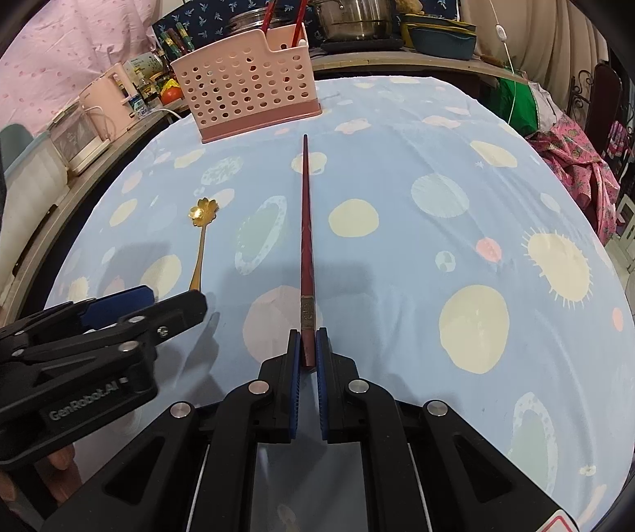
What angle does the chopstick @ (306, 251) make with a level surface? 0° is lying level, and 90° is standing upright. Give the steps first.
Ends: upper (305, 134); lower (309, 369)
Axis, lower to upper (right, down, forward): x=-0.04, y=-0.81, z=0.59
Up: x=-0.17, y=-0.57, z=-0.80
Result: 0°.
